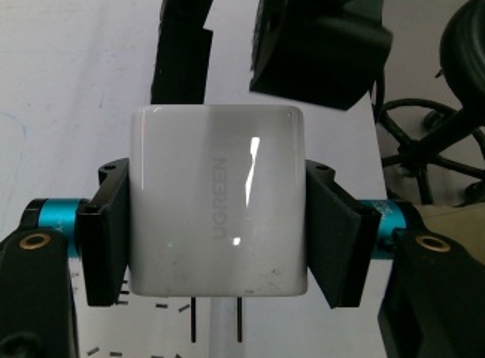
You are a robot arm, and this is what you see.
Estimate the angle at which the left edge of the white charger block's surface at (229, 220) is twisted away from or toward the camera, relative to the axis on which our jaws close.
0 degrees
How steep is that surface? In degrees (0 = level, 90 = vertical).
21 degrees
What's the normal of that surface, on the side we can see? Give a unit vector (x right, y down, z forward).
x=0.17, y=-0.01, z=-0.99
